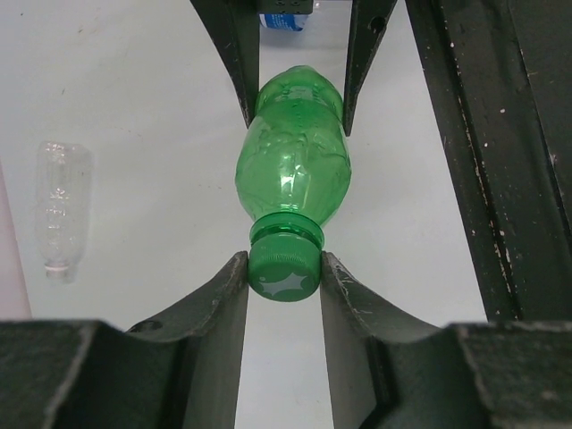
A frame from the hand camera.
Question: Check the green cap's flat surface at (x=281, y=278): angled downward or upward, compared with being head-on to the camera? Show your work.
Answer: Normal (right, down, forward): [-0.02, 0.56, -0.83]
Result: Downward

